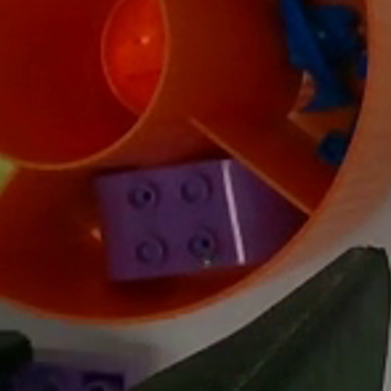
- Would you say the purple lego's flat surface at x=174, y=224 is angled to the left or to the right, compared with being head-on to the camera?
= To the left
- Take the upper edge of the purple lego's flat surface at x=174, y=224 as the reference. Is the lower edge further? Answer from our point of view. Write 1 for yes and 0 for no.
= 1
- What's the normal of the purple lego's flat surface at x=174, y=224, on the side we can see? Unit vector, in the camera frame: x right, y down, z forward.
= (-0.47, 0.14, -0.87)
